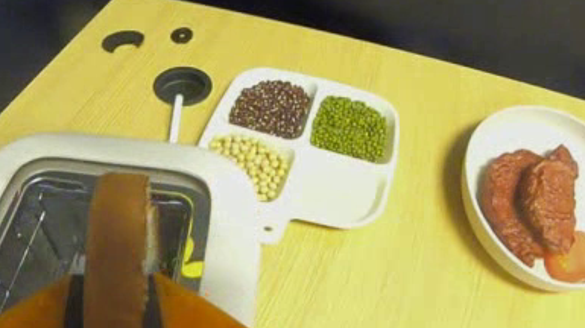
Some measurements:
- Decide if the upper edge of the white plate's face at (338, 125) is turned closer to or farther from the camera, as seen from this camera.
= Farther
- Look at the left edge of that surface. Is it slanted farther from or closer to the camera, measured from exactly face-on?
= Closer
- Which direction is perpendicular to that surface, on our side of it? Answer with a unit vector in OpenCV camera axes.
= [0.16, -0.60, -0.78]
